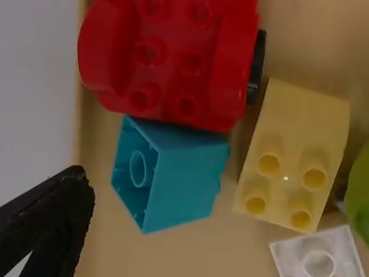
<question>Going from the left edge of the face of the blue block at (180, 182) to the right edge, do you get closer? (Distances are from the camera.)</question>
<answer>no</answer>
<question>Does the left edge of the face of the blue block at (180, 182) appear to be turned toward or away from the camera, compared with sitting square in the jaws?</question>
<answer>toward the camera</answer>
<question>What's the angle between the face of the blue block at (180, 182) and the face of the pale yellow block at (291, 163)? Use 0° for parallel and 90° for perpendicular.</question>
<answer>41 degrees</answer>
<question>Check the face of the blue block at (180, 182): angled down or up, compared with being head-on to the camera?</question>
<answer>down</answer>
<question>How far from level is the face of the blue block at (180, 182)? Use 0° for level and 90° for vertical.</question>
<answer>40 degrees</answer>
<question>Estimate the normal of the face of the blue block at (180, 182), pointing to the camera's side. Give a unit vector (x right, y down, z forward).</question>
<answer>(0.41, 0.47, -0.78)</answer>
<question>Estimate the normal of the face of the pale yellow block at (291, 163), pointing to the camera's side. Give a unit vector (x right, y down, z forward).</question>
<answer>(-0.27, 0.38, -0.89)</answer>
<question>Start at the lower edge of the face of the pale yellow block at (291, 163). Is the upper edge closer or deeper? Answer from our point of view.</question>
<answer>closer</answer>
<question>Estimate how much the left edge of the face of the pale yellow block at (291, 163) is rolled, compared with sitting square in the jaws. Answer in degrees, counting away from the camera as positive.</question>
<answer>6</answer>
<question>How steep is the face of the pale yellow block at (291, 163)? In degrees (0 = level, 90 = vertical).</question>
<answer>1 degree</answer>
